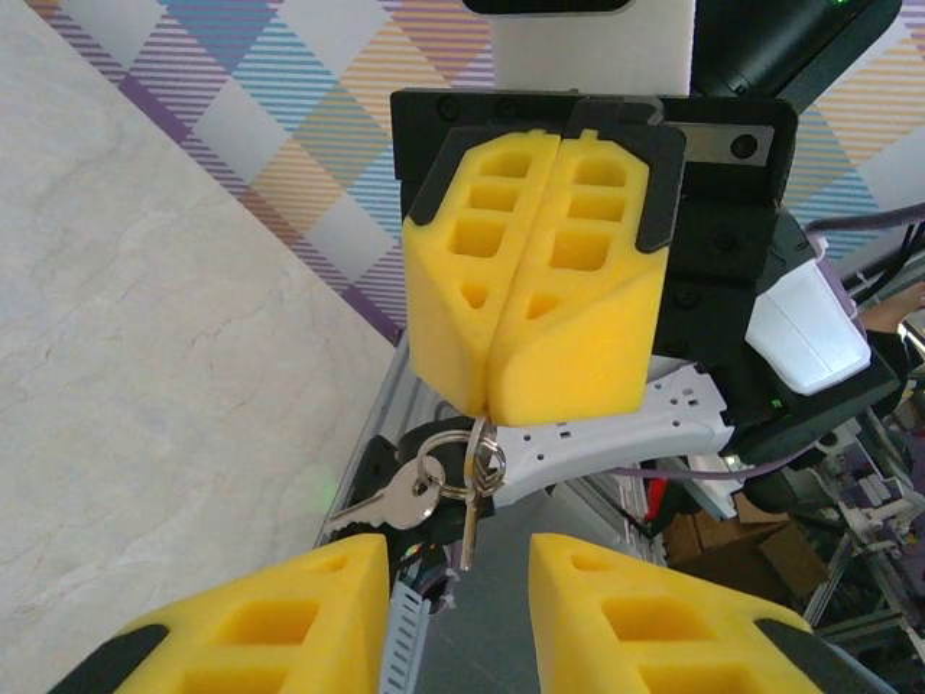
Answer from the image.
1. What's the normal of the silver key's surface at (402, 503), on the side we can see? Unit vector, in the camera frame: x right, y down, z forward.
(-0.79, -0.25, -0.56)
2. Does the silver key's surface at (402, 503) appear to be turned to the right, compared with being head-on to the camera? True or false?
false
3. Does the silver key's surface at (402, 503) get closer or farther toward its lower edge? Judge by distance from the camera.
closer
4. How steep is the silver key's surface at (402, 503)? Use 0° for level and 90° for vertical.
79°
